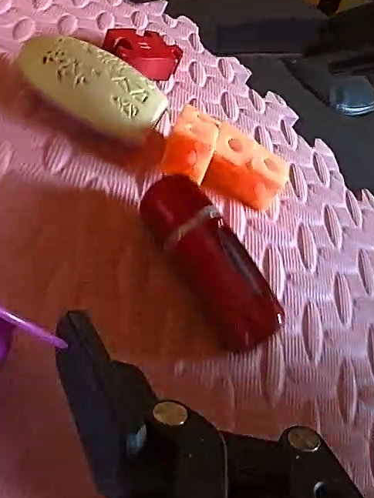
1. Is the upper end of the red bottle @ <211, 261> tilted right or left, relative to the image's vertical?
Left
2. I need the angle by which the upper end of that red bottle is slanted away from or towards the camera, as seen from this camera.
7° away from the camera
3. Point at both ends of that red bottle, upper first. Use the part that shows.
<156, 182> and <262, 342>
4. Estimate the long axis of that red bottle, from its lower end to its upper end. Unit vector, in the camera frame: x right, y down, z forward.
(-0.57, -0.81, 0.16)
